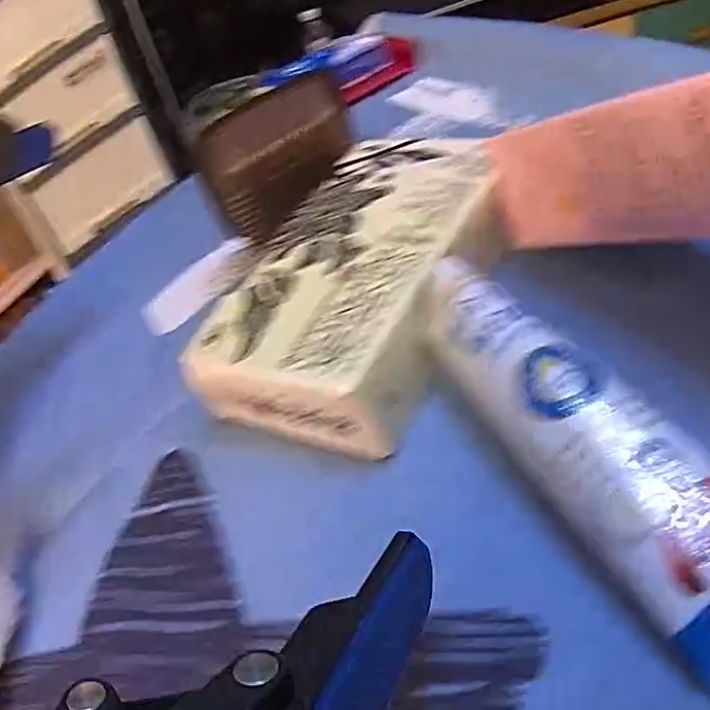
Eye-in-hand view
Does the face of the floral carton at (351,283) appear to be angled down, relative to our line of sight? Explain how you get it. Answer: Normal (right, down, forward): (-0.40, -0.64, -0.65)
Result: No
